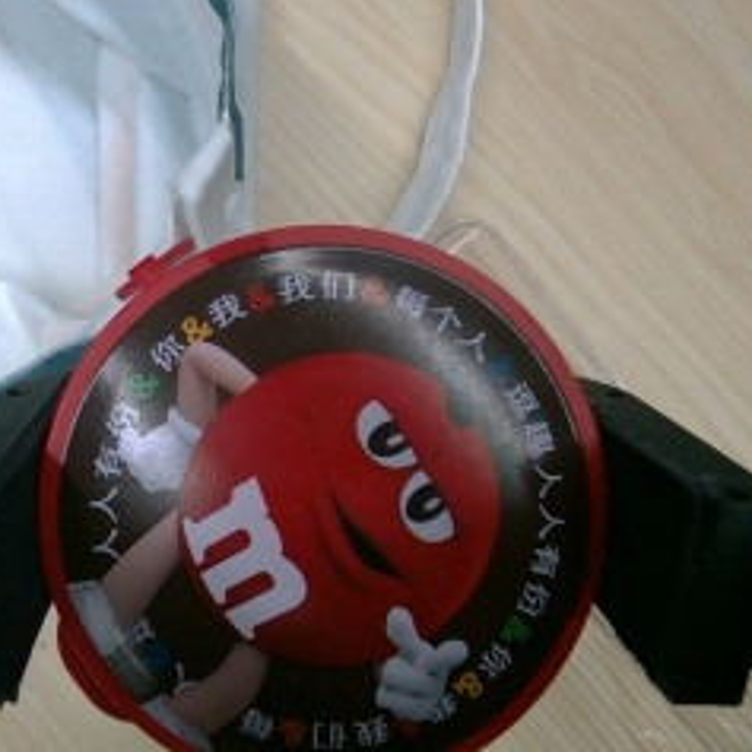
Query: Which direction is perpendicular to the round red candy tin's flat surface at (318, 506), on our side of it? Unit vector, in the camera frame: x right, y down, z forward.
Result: [0.19, 0.05, -0.98]
